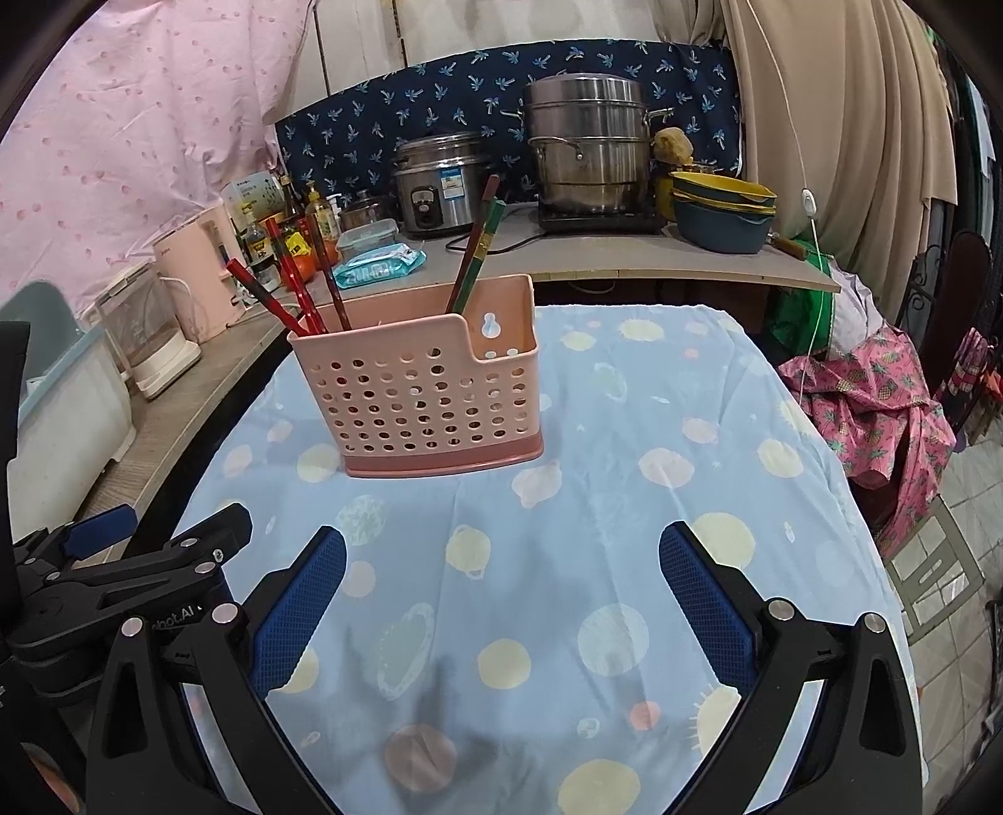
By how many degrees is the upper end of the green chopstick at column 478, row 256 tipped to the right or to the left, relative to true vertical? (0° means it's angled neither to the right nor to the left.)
To the right by 27 deg

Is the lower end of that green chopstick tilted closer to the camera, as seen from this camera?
No

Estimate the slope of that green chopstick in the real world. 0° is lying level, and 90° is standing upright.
63 deg

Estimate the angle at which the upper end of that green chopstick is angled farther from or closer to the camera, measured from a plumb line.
Closer to the camera by 4 deg

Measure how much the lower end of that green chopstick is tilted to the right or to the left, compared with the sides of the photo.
To the left by 21 deg

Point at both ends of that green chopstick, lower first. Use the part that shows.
column 457, row 314 and column 501, row 200

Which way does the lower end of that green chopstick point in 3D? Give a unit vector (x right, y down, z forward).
x=-0.36, y=0.70, z=0.62

